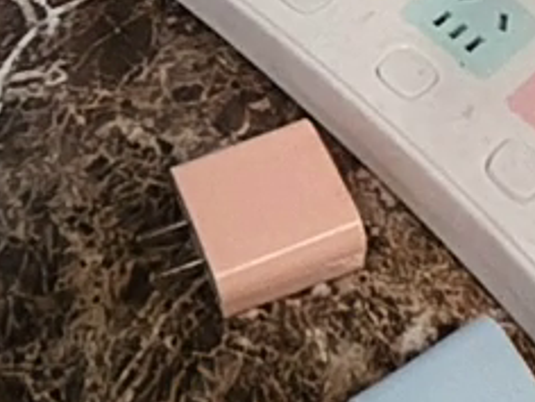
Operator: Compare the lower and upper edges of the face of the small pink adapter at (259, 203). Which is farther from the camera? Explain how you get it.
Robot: Normal (right, down, forward): (-0.01, -0.47, -0.88)
Result: upper
